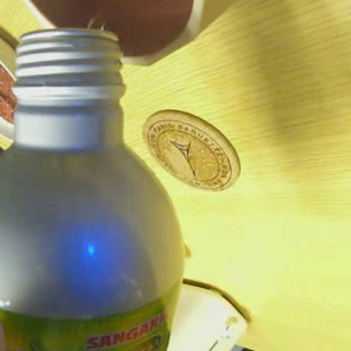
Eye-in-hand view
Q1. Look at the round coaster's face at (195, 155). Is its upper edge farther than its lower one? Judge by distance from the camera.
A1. No.

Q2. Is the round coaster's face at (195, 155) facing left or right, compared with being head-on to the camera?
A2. Left.

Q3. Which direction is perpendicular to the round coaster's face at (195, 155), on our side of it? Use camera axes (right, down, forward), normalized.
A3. [-0.41, 0.68, -0.61]

